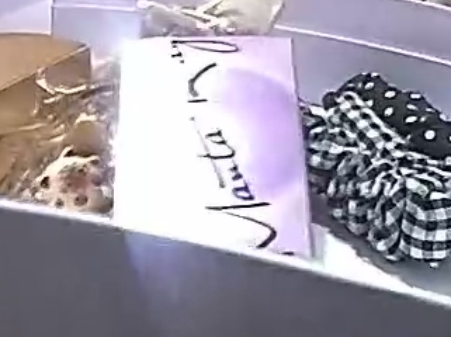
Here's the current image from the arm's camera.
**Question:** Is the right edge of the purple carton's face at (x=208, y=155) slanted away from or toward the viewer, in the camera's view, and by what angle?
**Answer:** 4 degrees away

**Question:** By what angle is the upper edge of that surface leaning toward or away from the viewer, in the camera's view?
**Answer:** 42 degrees away

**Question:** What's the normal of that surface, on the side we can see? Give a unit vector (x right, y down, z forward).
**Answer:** [0.07, -0.65, -0.75]

